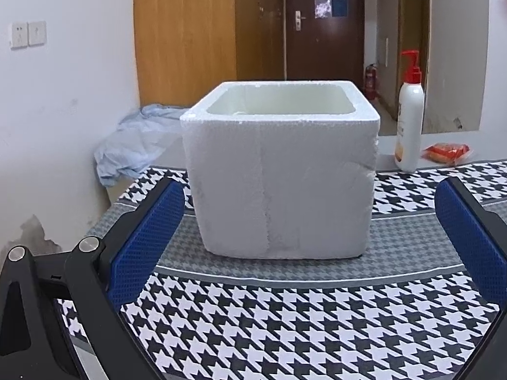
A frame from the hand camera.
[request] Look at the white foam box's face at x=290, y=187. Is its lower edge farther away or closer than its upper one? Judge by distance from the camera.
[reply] farther away
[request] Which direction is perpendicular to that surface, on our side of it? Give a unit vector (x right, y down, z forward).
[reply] (-0.11, 0.52, -0.84)
